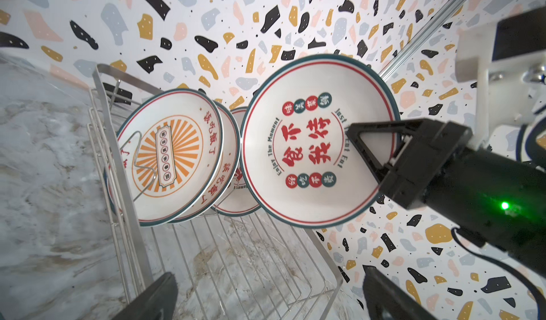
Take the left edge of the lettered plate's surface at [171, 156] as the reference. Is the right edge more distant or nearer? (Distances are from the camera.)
nearer

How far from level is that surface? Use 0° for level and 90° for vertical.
69°

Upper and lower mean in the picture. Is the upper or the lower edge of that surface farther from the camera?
upper

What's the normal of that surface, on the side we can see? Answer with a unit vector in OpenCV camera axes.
(-0.24, -0.39, -0.89)

